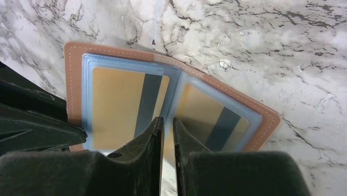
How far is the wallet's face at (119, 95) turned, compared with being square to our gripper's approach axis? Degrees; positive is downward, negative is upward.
-20
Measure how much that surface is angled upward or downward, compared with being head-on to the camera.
29 degrees down
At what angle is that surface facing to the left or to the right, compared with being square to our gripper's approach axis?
8 degrees right
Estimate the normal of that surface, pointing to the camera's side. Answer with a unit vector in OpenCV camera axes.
(0.12, 0.49, -0.86)
